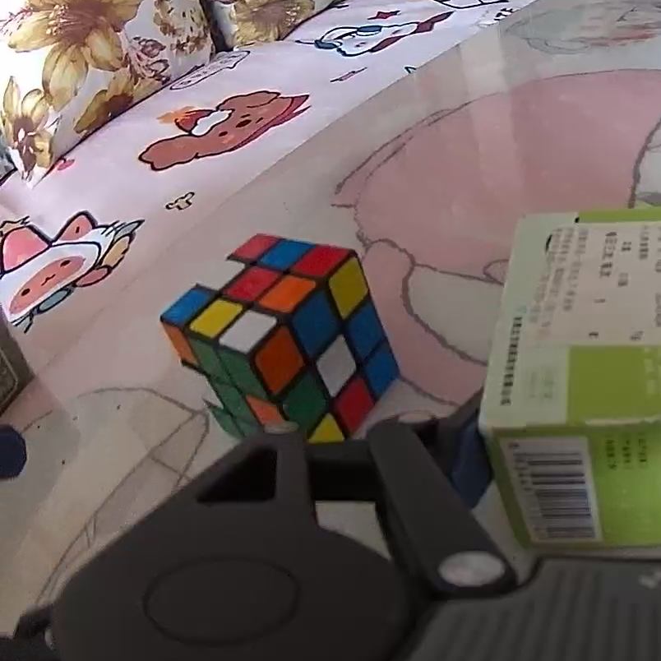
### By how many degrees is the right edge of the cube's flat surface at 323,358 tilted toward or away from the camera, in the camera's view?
47 degrees away

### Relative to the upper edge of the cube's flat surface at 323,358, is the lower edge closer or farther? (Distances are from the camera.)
farther

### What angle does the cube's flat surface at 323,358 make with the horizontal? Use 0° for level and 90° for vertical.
89 degrees

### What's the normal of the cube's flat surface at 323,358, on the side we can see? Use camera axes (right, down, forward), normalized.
[0.72, 0.20, -0.67]

